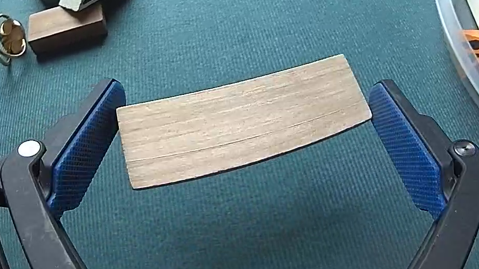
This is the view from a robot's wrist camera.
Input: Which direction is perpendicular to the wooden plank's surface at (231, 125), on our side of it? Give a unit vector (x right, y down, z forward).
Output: x=0.04, y=-0.25, z=-0.97
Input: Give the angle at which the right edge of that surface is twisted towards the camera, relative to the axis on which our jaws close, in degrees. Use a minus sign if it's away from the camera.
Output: -3
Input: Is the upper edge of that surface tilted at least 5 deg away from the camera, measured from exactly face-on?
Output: yep
